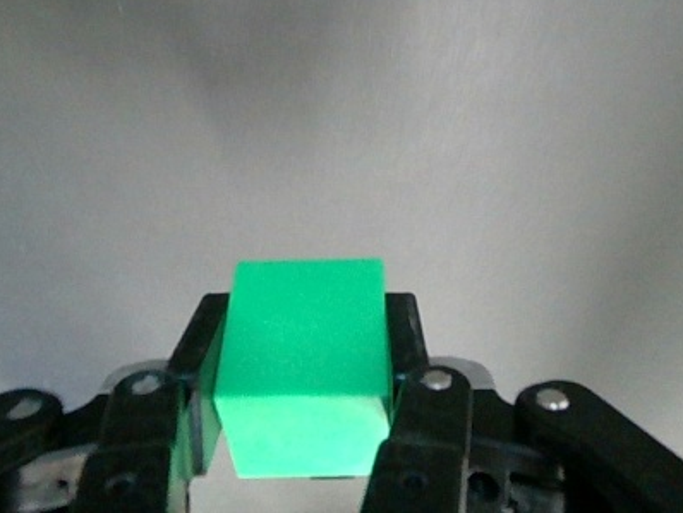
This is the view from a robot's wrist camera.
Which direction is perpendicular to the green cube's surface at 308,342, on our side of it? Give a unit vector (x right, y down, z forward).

x=0.00, y=-0.65, z=-0.76

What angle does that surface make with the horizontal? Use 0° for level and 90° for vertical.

82 deg

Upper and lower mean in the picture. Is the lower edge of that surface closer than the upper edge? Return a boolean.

true

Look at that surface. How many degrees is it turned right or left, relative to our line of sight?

2 deg left

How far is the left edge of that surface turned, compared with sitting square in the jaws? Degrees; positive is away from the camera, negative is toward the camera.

-2

